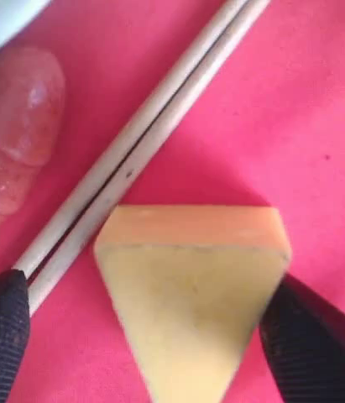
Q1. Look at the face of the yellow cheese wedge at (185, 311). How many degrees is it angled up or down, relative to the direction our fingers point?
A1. 0 degrees

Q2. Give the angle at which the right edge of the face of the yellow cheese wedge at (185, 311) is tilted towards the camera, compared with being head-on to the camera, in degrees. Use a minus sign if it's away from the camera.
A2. 5

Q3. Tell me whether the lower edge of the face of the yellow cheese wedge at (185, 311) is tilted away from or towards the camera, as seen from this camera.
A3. away

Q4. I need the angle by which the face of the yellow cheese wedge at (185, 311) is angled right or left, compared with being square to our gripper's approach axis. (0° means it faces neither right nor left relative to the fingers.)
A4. left by 10 degrees

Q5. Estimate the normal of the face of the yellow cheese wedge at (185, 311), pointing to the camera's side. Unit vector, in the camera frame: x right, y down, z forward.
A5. (-0.09, 0.37, -0.92)

